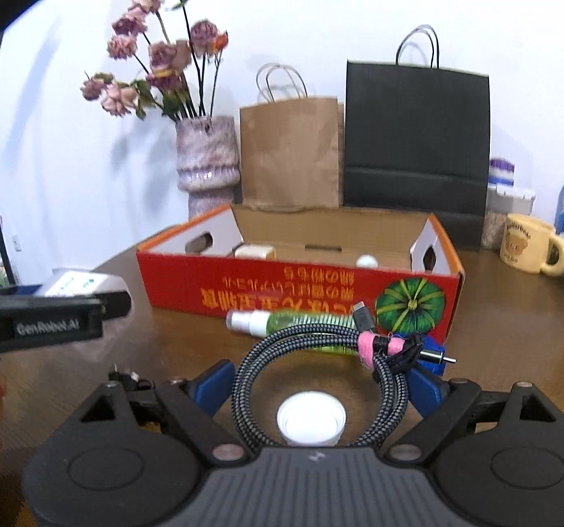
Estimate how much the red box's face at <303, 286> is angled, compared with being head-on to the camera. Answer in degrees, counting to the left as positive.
18
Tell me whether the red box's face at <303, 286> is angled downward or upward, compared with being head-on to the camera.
downward
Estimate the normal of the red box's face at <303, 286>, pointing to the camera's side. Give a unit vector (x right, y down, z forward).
x=-0.33, y=0.41, z=-0.85
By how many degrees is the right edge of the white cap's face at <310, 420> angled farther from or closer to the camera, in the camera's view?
2° closer to the camera
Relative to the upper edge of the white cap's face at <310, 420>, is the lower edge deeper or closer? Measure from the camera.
closer
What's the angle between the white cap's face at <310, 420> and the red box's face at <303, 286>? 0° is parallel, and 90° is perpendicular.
89°
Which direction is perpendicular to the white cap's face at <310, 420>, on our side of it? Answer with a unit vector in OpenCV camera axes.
x=-0.06, y=-0.90, z=-0.43
